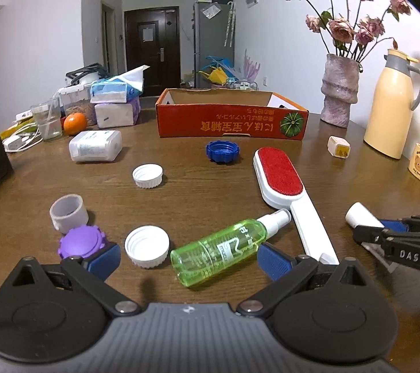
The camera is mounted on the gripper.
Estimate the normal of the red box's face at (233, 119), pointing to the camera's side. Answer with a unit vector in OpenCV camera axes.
x=0.08, y=0.60, z=-0.79
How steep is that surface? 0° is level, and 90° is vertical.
88°.
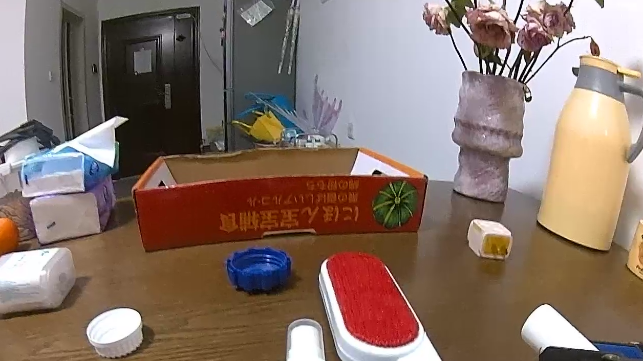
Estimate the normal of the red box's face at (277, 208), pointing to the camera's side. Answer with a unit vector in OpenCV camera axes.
x=0.25, y=0.26, z=-0.93
